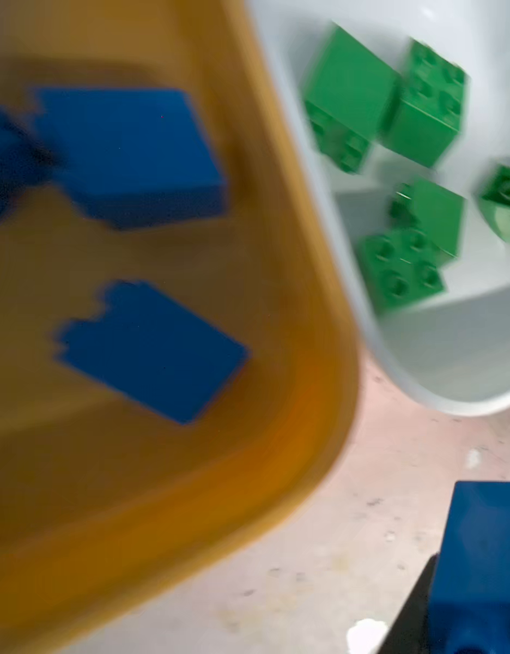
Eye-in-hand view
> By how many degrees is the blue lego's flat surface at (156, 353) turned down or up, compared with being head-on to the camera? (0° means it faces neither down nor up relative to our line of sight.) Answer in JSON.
{"direction": "up", "degrees": 3}
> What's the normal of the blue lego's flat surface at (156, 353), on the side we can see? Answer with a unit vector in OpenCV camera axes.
(-0.02, -0.10, -0.99)
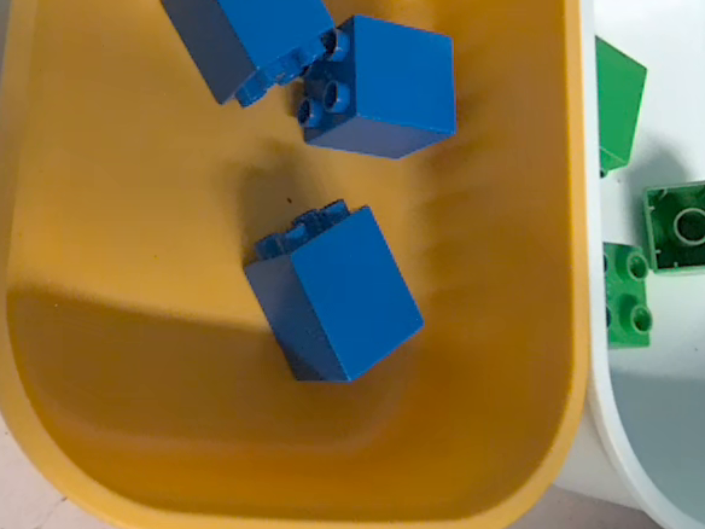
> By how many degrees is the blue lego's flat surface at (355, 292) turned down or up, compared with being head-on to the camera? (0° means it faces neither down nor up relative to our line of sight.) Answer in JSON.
{"direction": "up", "degrees": 5}
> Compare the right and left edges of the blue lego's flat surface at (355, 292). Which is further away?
the right edge
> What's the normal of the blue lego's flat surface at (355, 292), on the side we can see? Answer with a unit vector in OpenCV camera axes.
(0.51, -0.11, -0.85)
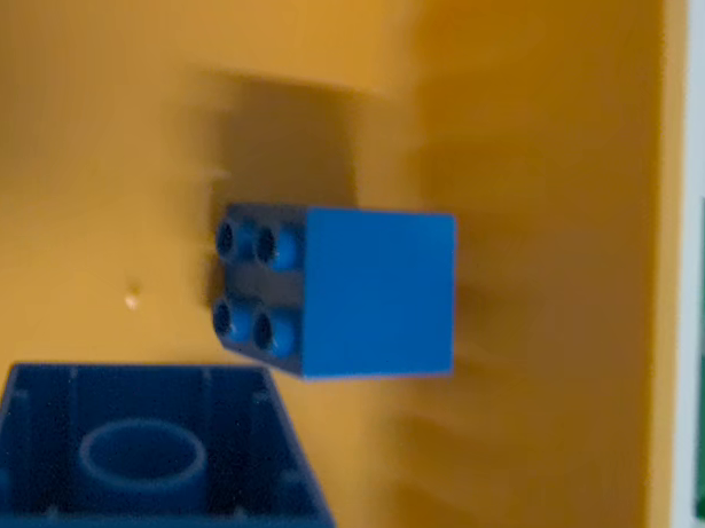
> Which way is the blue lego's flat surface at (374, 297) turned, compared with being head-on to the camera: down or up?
down
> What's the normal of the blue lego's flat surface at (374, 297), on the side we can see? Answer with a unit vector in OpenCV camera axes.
(0.61, 0.11, -0.79)
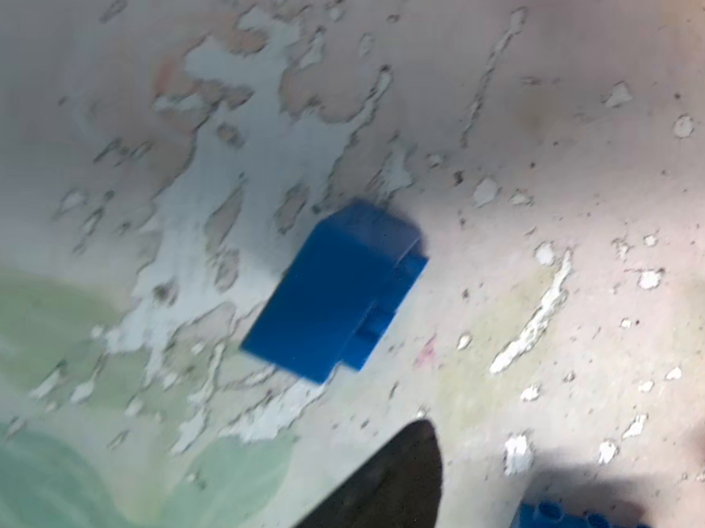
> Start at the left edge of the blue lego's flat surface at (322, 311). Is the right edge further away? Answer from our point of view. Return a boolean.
false
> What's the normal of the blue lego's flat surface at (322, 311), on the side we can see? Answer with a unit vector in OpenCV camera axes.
(-0.28, 0.26, -0.93)
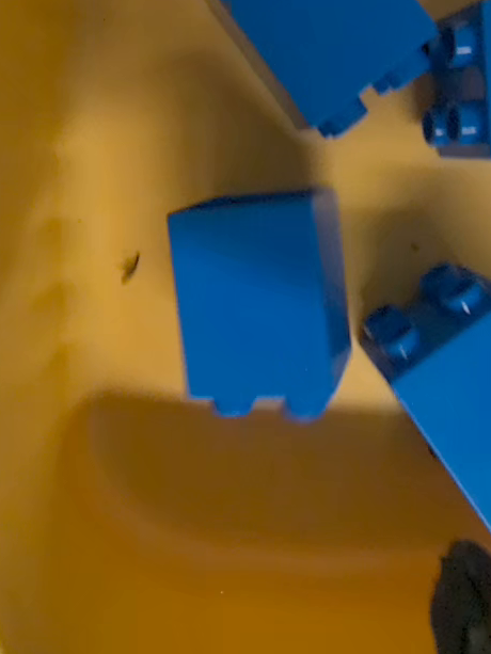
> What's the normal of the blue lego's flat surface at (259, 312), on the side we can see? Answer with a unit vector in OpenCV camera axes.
(0.00, 0.25, -0.97)
